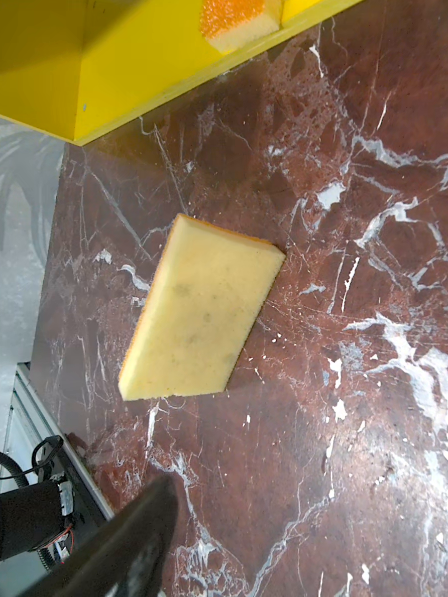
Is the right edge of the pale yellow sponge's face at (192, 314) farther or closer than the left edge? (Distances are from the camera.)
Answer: Farther
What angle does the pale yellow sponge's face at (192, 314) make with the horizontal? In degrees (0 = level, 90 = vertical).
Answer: 79°
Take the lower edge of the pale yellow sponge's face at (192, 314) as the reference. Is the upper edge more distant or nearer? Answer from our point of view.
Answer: Nearer
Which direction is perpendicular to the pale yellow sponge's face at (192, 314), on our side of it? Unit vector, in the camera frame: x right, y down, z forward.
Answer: (0.31, 0.52, -0.80)
